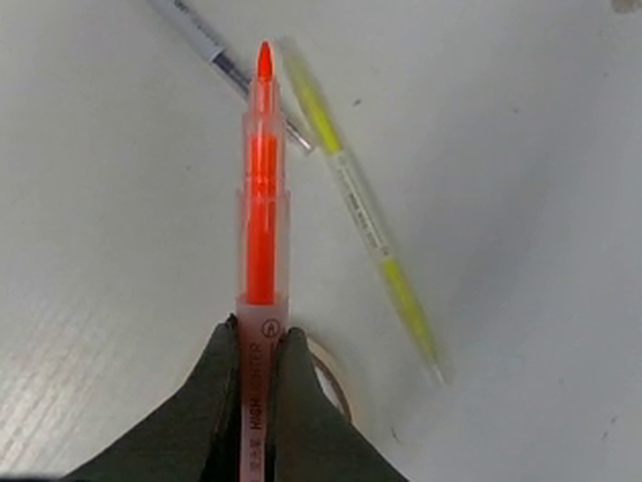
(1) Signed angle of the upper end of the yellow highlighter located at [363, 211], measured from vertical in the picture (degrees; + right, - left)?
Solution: -25
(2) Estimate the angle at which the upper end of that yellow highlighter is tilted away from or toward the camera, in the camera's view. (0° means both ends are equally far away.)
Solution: away by 2°
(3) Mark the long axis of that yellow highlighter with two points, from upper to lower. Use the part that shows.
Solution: [282, 40] and [444, 383]
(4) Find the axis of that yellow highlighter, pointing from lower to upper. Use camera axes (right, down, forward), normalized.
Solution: x=-0.42, y=-0.91, z=0.03
